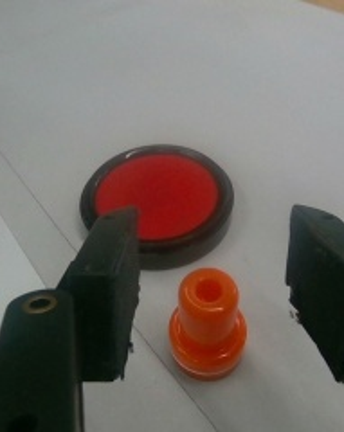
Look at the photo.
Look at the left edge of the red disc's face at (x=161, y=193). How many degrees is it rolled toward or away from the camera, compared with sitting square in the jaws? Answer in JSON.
{"direction": "away", "degrees": 3}
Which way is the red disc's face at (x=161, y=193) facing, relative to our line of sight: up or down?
Up
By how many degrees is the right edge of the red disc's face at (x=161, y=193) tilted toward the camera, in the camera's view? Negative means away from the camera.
7
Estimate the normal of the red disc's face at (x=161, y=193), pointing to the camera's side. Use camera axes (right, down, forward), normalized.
x=-0.07, y=-0.67, z=-0.74
